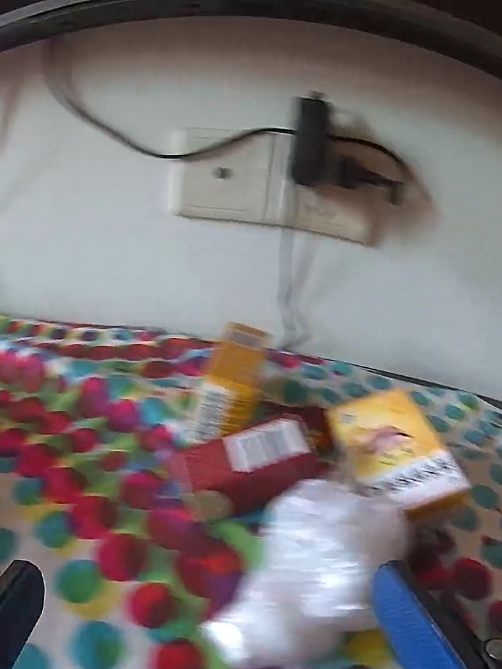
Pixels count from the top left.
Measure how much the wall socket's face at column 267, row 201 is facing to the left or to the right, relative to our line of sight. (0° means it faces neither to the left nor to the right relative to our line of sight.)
4° left.

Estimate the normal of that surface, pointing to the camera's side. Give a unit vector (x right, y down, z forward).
x=-0.11, y=0.37, z=-0.92

